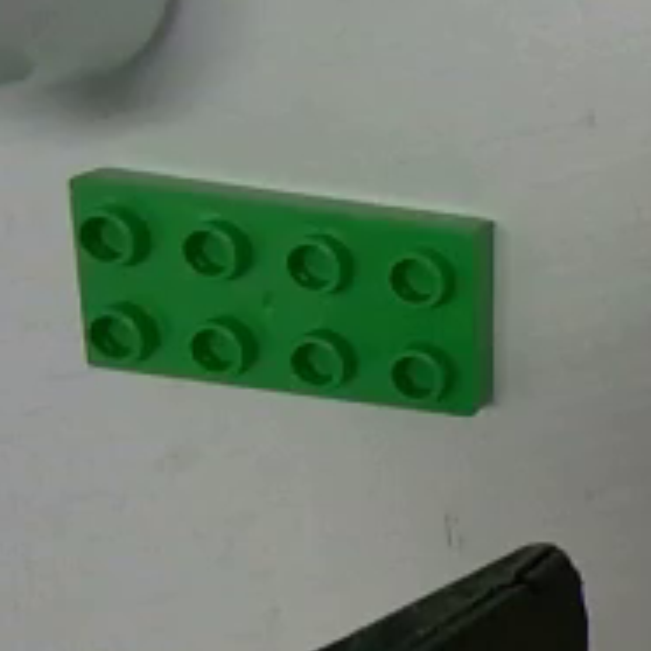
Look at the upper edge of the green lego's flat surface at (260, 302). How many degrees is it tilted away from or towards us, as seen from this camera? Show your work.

Normal (right, down, forward): x=-0.35, y=0.21, z=-0.91
Result: 12° towards

